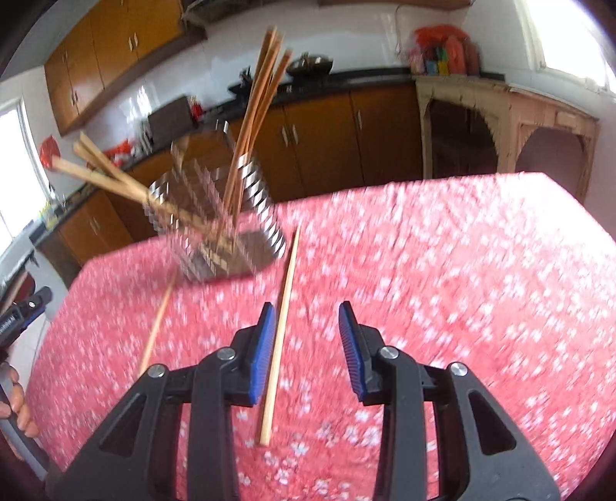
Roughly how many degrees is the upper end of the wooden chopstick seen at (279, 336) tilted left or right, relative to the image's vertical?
9 deg right.
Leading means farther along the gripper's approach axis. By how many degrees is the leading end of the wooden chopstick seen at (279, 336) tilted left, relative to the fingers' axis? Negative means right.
-5
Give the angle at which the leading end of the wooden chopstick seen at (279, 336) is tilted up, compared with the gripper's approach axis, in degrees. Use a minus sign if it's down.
27
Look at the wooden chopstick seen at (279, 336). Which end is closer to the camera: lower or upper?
Lower.
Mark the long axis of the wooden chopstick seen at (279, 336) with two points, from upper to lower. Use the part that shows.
(298, 226) and (263, 445)
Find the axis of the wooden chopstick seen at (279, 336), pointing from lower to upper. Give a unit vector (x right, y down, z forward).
x=0.07, y=-0.66, z=0.75
